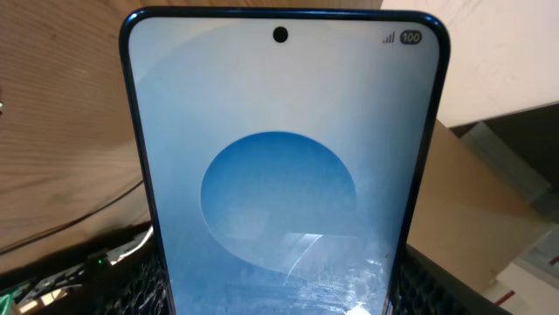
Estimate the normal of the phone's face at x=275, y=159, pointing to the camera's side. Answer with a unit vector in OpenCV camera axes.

x=-0.04, y=0.35, z=-0.93

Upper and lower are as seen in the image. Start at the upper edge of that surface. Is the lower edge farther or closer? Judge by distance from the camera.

farther

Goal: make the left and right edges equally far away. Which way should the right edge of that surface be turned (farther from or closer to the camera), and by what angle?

turn it 3° farther from the camera

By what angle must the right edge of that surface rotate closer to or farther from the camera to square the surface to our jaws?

turn it 2° farther from the camera

